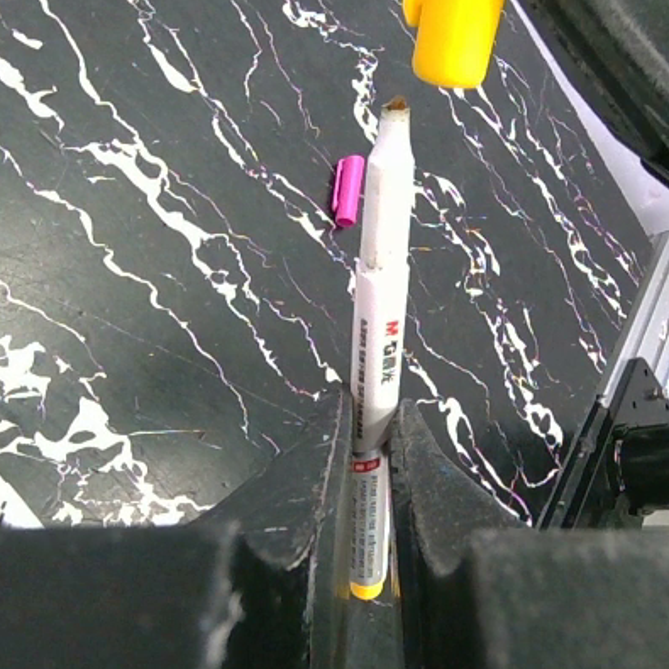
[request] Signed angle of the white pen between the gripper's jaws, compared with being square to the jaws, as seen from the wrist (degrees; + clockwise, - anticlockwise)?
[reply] 3
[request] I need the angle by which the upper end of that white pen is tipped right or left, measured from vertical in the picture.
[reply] 3 deg right
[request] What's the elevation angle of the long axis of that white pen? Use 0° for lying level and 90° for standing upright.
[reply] 35 deg
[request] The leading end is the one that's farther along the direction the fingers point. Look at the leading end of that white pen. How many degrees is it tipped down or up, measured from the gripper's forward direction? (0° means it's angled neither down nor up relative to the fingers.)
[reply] 70 deg up
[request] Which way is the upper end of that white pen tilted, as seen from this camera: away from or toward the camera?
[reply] toward
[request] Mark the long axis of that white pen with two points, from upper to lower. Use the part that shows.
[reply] (393, 98) and (363, 598)
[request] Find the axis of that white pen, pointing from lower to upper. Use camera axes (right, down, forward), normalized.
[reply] (0.02, -0.87, -0.50)
